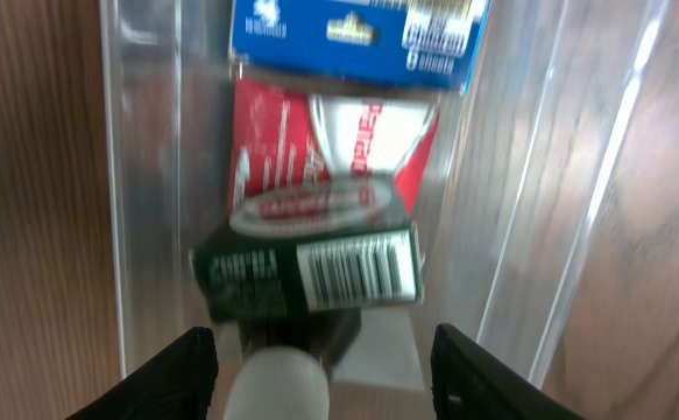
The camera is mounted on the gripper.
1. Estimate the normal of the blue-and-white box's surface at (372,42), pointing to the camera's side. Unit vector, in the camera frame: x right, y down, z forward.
[-0.01, 0.25, -0.97]
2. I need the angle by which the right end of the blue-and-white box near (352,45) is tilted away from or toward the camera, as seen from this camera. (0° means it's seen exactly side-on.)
0 deg.
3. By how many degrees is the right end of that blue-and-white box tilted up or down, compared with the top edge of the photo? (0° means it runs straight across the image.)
4 deg down.
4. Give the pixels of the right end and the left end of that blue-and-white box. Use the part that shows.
(479,54) and (230,38)
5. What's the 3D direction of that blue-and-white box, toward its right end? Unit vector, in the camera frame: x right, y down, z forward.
[1.00, 0.09, 0.01]
